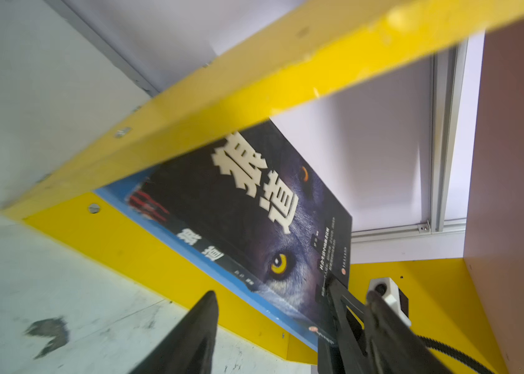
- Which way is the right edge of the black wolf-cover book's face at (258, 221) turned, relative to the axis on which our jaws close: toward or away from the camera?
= away
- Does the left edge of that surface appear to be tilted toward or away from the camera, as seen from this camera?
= toward
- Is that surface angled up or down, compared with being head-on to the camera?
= up
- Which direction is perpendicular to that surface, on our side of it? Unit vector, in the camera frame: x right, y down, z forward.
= x=0.65, y=-0.33, z=-0.68
